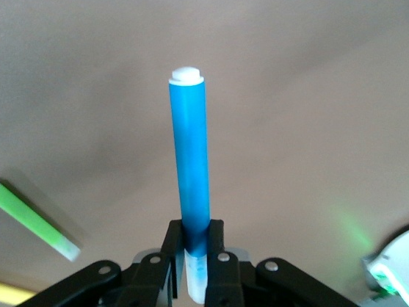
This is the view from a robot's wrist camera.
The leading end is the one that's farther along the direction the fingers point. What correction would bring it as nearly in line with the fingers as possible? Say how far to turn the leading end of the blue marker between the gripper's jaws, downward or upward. turn it up by 74 degrees
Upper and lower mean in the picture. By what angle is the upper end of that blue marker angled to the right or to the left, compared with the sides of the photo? left by 3 degrees
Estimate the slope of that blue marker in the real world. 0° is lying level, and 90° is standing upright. 10 degrees
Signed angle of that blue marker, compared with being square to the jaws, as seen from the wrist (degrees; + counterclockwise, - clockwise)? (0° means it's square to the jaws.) 0
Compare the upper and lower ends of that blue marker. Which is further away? lower
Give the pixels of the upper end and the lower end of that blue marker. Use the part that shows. (187, 67) and (199, 303)
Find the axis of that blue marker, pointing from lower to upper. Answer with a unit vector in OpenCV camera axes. x=-0.03, y=-0.89, z=-0.46
